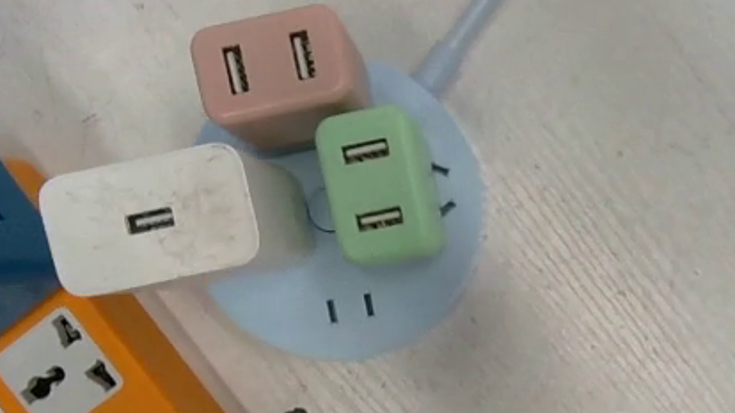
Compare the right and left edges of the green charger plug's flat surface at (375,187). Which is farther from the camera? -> The left edge
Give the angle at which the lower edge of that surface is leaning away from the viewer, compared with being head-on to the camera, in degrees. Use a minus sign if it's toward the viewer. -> -6
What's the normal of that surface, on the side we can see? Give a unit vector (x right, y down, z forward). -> (-0.19, -0.08, -0.98)
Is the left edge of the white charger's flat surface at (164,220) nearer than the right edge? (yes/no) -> No
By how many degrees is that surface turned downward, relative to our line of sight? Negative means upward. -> -3
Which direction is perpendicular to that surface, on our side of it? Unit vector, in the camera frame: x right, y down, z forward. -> (-0.17, -0.08, -0.98)
